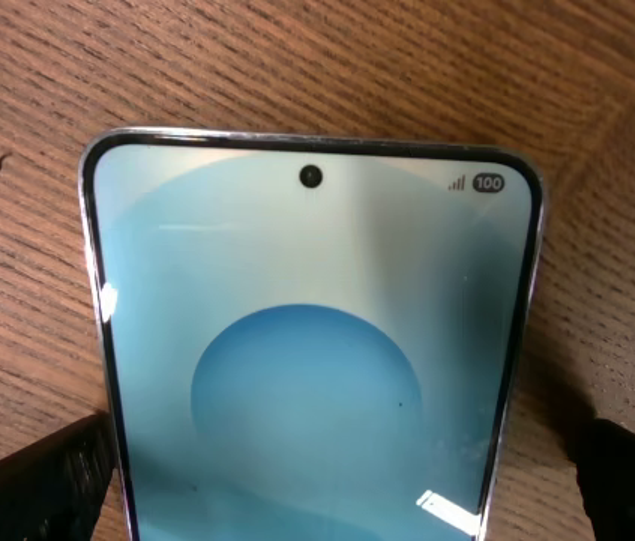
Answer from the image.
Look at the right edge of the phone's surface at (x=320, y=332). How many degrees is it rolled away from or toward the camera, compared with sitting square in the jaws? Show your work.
Normal (right, down, forward): [-0.06, 0.29, -0.96]
Line between the fingertips: [1.00, 0.01, -0.07]
Result: 1° away

